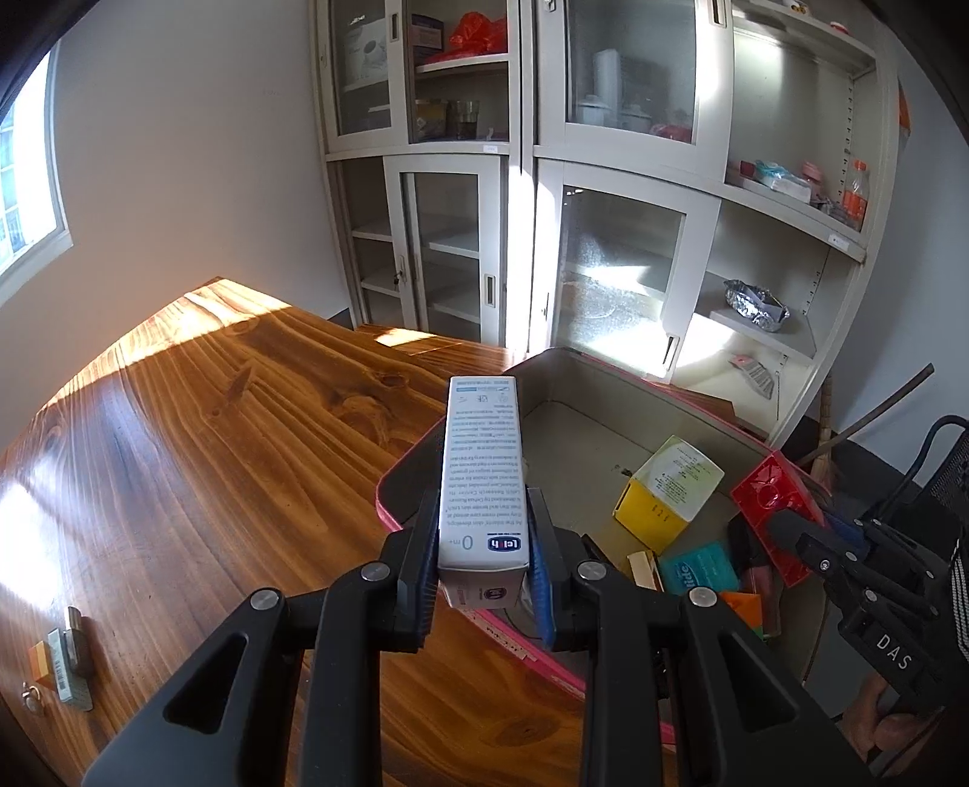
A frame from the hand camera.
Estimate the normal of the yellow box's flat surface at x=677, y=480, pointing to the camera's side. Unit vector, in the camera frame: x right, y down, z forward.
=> x=0.00, y=-0.74, z=-0.68
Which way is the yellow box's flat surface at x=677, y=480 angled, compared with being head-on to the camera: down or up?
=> Up
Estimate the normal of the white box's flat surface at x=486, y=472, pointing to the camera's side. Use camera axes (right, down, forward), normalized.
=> x=-0.02, y=-0.73, z=-0.68
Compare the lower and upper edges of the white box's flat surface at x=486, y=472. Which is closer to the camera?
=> Lower
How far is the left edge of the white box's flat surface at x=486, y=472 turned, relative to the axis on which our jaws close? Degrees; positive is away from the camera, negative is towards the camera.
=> 2
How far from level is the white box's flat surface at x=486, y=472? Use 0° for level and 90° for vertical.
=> 2°
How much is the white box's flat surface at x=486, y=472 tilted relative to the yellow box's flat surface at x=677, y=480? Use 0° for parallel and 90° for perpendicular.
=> 1°
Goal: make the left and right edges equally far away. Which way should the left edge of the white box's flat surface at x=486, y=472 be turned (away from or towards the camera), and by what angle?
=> Turn it 1° towards the camera
